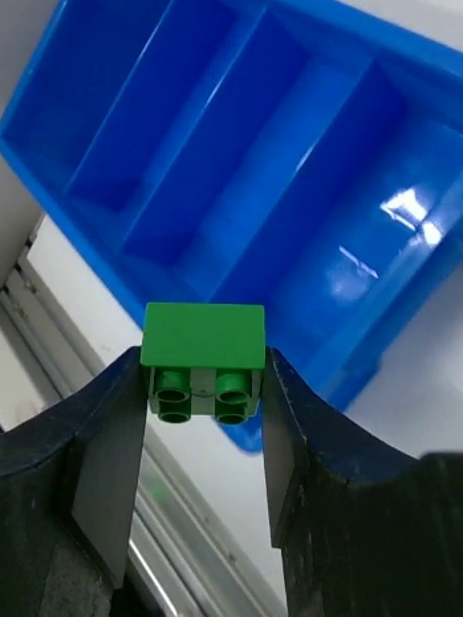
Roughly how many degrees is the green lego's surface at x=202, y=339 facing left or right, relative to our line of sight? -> right by 1°
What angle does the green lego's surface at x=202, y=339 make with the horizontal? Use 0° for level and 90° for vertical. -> 49°
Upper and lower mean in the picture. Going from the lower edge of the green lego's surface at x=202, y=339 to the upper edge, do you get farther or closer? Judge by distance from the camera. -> farther
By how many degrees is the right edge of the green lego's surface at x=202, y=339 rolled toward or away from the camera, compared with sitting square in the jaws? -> away from the camera by 3°
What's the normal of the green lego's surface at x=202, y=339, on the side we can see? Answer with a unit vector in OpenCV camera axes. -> x=0.06, y=-0.62, z=-0.78
